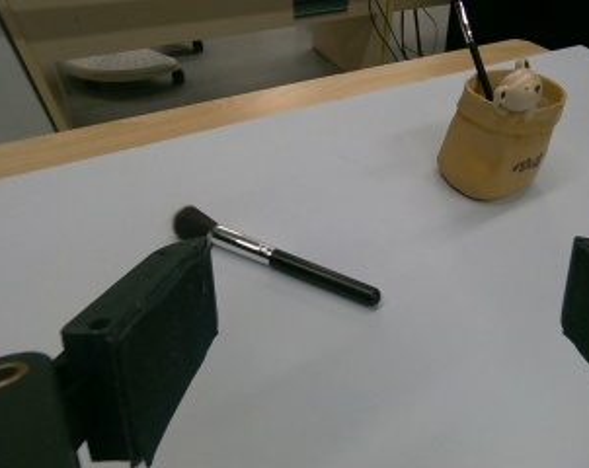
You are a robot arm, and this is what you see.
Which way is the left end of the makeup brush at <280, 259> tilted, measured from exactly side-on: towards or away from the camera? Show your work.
Ends: left <175, 216>; right <379, 300>
Axis, right to left (right, down, forward): [-0.87, -0.34, 0.37]
Result: Away
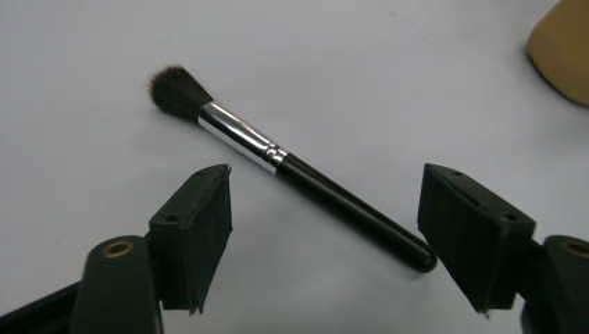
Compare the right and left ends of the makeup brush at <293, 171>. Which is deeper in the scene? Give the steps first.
Ends: right <434, 266>; left <153, 77>
Axis, left to right (right, down, forward): [0.81, 0.54, -0.22]
Result: Left
